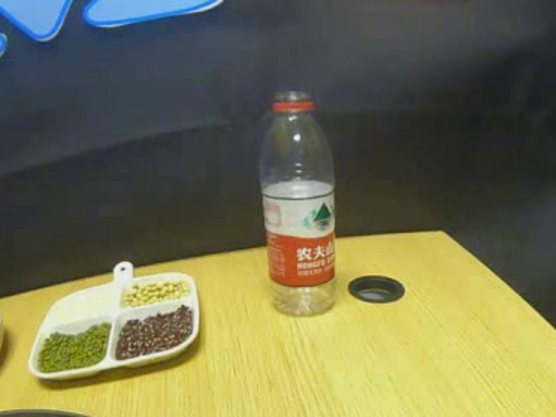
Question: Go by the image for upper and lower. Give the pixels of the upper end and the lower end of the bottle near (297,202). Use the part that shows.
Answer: (286,91) and (306,314)

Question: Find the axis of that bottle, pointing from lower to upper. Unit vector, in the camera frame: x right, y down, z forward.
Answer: [-0.08, -0.99, -0.11]

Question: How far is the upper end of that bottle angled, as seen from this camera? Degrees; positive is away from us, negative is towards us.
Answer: -6

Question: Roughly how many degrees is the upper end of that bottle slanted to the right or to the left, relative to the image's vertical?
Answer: 5 deg left.

